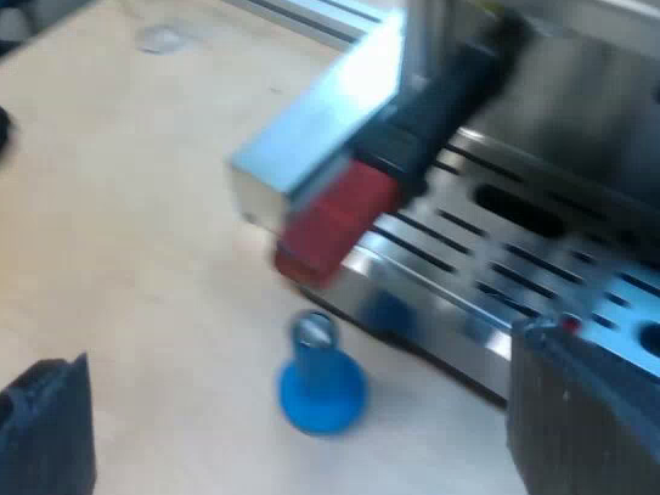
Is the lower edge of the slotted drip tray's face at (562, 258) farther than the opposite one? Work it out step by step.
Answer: Normal (right, down, forward): (-0.06, -0.61, -0.79)
Result: No.
